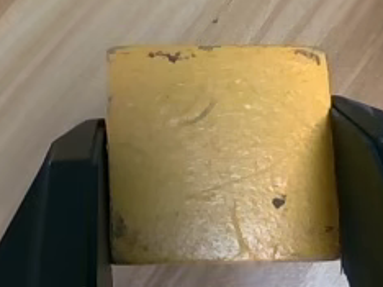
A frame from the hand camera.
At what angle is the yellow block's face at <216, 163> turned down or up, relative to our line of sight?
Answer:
Up by 8°
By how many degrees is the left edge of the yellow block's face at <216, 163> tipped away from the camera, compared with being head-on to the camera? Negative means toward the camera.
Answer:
-8
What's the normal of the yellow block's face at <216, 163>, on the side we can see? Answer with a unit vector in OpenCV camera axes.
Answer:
[0.10, -0.16, -0.98]
